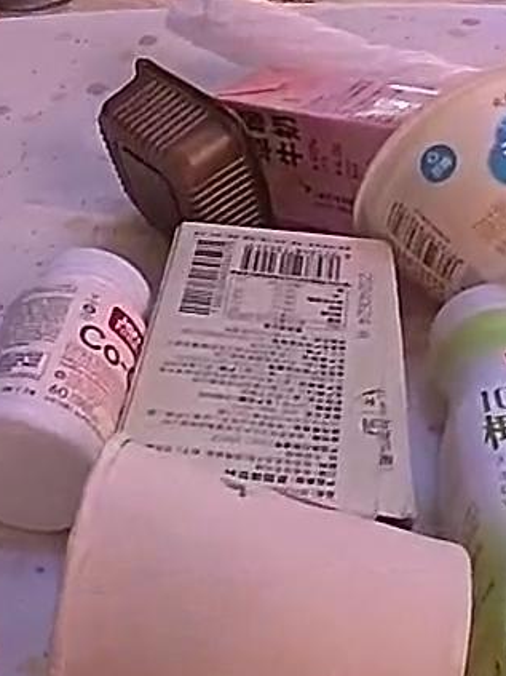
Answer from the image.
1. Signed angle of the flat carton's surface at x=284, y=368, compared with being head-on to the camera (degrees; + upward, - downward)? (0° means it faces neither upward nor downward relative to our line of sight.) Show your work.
Normal (right, down, forward): (0.03, -0.73, -0.69)
Result: 45
